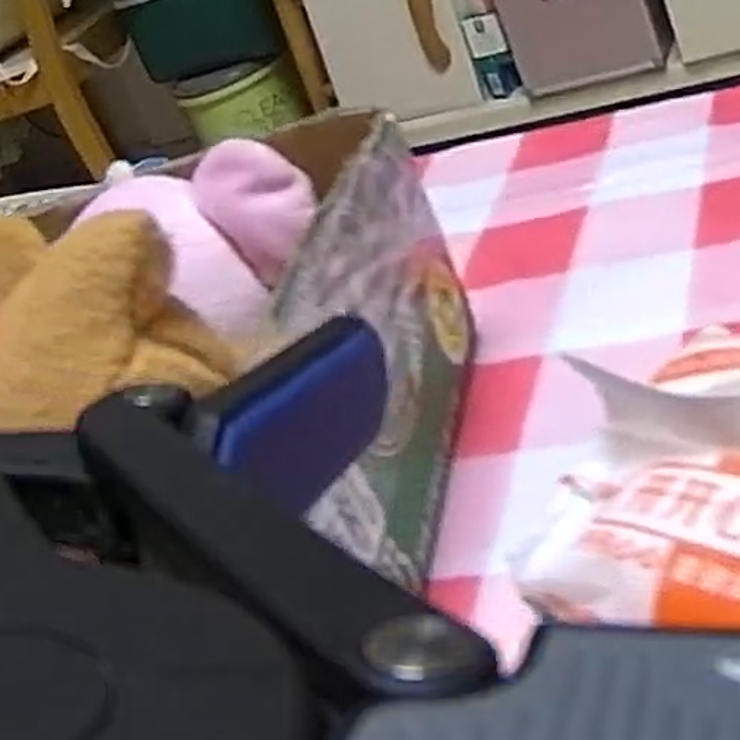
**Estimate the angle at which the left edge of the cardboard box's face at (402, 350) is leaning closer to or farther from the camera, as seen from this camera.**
closer by 70°

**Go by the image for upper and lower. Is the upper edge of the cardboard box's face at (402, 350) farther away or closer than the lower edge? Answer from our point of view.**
farther away

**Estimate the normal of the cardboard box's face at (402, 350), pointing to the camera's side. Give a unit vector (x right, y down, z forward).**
[0.92, -0.13, -0.37]

